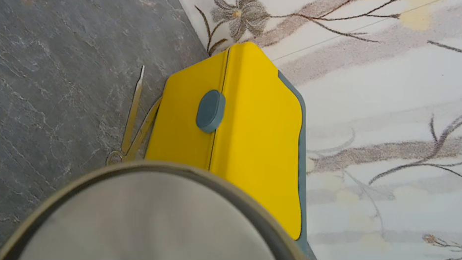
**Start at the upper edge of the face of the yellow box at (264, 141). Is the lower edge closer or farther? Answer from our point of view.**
closer

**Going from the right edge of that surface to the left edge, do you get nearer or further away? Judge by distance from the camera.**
nearer

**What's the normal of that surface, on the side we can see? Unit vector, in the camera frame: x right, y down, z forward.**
x=0.80, y=-0.17, z=-0.58

